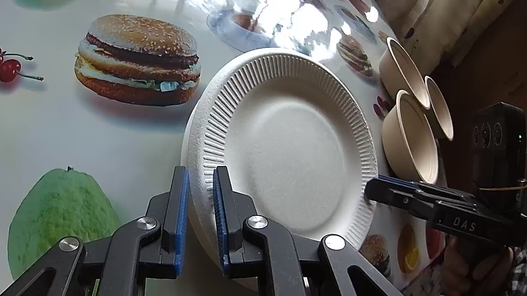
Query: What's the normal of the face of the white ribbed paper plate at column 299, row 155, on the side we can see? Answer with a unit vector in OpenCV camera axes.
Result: x=0.55, y=-0.23, z=-0.80
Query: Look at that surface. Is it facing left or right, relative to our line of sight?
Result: Right.
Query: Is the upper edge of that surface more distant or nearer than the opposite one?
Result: More distant.
